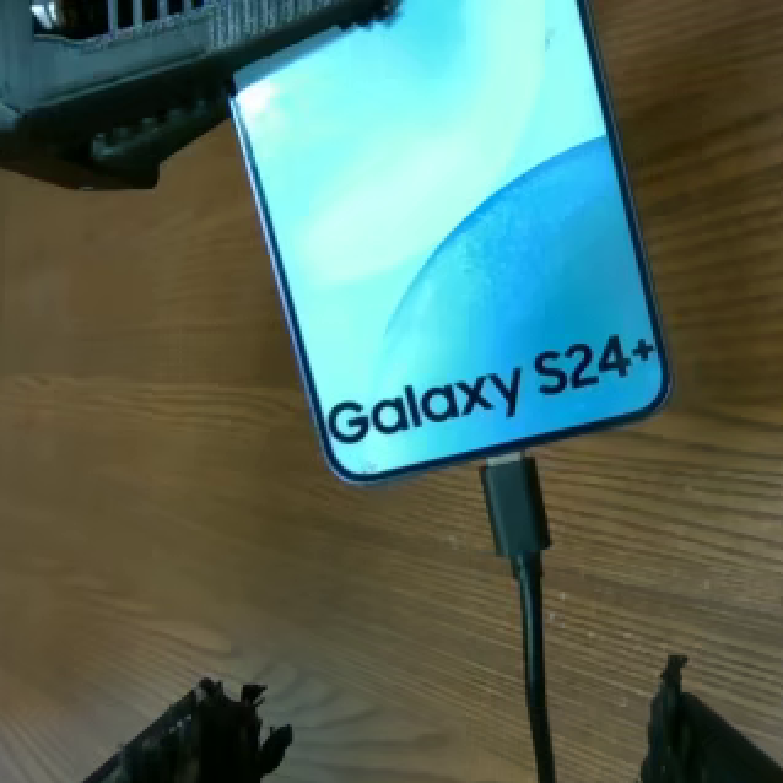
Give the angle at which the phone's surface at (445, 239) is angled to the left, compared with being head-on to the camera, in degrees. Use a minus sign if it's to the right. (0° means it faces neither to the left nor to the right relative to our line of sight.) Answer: 7
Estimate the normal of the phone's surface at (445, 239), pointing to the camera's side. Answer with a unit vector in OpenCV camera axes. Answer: x=-0.18, y=0.05, z=-0.98
